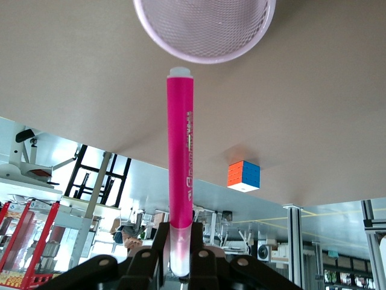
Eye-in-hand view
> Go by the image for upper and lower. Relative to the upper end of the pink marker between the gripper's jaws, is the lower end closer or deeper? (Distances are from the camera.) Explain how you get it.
Ends: lower (180, 276); upper (181, 67)
Axis, upper to lower (right, down, forward): [-0.02, 0.97, 0.24]
Result: Deeper.
